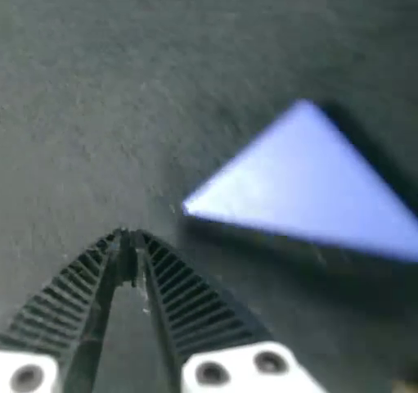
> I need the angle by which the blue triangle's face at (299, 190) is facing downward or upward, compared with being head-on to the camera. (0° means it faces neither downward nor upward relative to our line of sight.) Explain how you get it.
Normal (right, down, forward): (-0.51, 0.17, -0.85)
Result: Downward by 10 deg.
